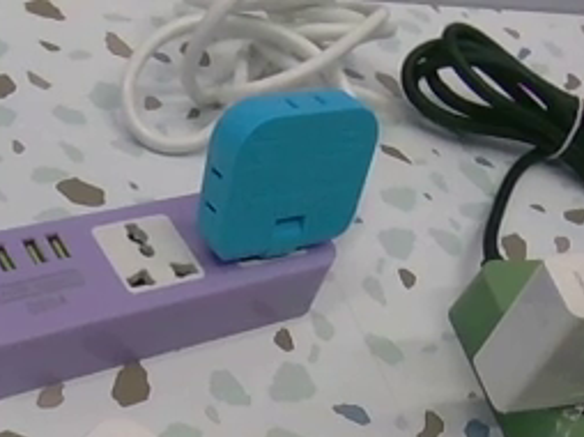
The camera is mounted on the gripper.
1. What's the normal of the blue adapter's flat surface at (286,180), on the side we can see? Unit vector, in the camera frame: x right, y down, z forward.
[0.55, 0.51, -0.67]
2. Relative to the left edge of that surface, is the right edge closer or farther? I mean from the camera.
farther
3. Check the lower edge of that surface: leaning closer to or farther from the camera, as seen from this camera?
farther
